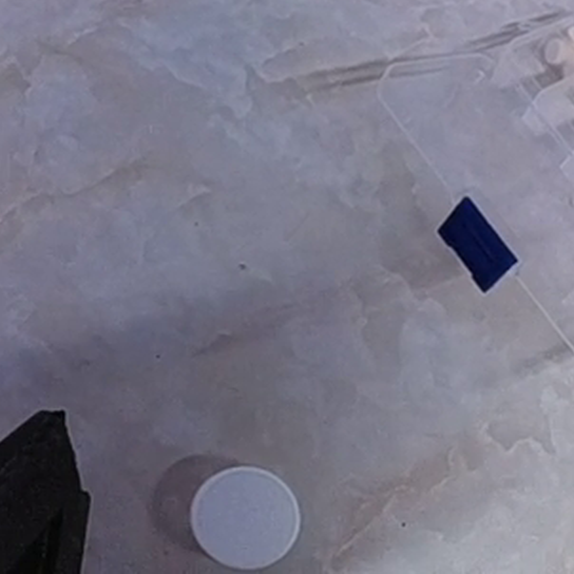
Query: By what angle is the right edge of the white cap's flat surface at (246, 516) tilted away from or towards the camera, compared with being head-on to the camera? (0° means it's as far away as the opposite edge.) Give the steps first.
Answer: Normal (right, down, forward): [0.18, -0.36, -0.91]
Result: 7° away from the camera
